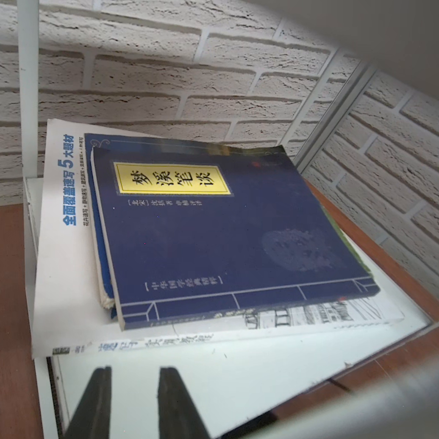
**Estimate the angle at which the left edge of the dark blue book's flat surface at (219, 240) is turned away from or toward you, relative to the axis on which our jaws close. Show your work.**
Normal (right, down, forward): x=0.42, y=-0.62, z=-0.66
Line between the fingertips: x=0.96, y=-0.01, z=0.28
Result: 13 degrees toward

